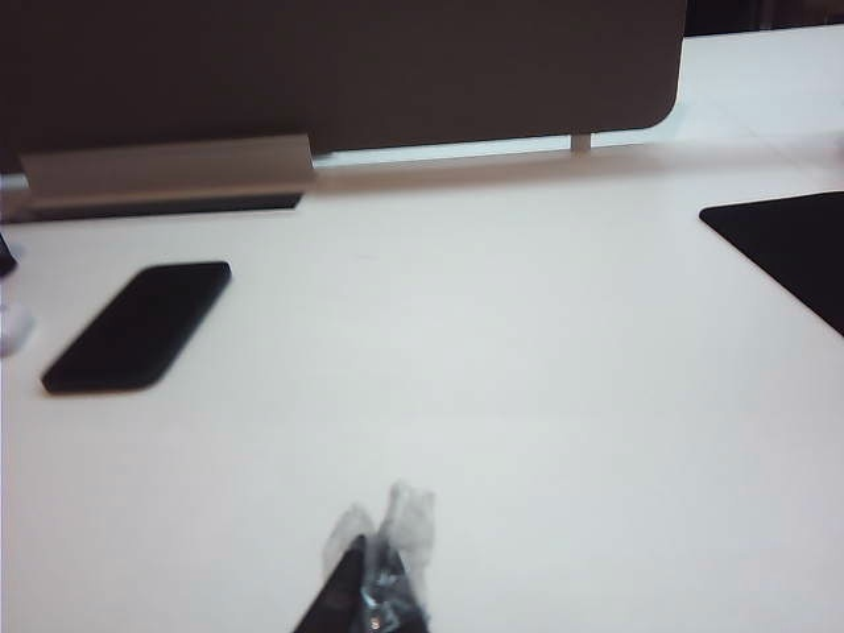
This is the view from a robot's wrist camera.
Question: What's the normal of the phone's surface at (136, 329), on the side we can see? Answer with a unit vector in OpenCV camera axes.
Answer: x=-0.11, y=-0.84, z=-0.53

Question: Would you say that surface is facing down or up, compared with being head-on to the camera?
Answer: up

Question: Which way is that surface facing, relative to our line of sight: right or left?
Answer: left

